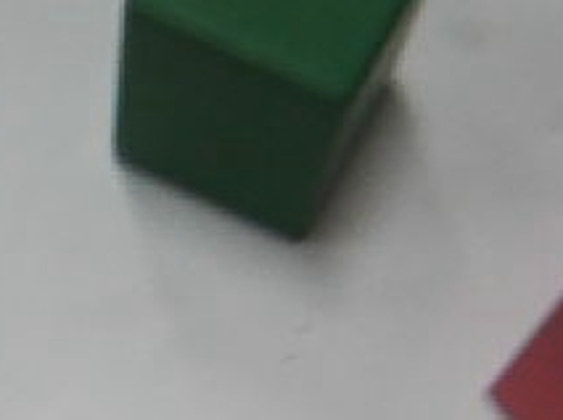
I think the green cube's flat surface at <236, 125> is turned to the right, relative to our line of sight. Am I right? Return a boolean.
false

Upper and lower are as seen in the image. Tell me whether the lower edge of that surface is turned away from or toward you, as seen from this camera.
away

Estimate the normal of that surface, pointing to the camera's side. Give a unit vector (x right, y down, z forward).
x=-0.34, y=0.75, z=-0.57

